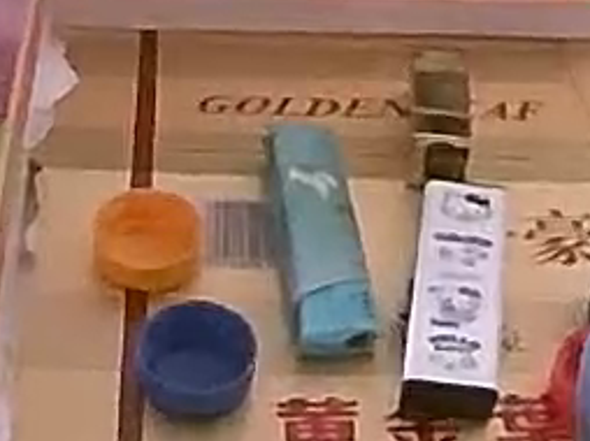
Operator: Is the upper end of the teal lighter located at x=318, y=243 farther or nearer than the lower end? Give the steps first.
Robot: Ends: upper x=293, y=121; lower x=343, y=364
Axis, lower to upper (right, down, forward): [-0.14, -0.74, 0.66]
Result: Farther
